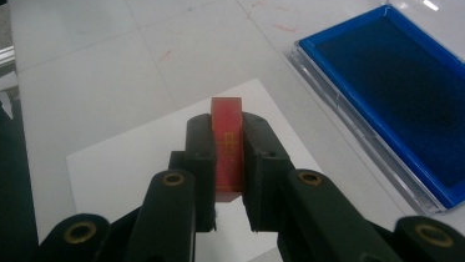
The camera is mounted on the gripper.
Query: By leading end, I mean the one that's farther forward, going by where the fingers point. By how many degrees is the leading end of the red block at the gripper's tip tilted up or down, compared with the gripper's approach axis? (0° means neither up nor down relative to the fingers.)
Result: 46 deg up
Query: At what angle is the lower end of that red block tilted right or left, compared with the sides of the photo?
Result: 2 deg right
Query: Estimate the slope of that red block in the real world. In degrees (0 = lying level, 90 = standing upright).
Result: 2 deg
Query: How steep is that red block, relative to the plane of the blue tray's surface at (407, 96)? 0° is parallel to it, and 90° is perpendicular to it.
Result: 3 deg
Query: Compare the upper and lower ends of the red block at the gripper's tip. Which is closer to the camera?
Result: Lower
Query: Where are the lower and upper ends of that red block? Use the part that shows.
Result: (231, 201) and (227, 97)
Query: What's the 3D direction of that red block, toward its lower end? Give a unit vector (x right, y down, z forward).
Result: [0.04, 0.92, -0.40]
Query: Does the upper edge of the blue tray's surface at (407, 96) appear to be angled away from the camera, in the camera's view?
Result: Yes
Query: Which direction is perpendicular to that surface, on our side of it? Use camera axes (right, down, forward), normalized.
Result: [0.05, -0.44, -0.90]
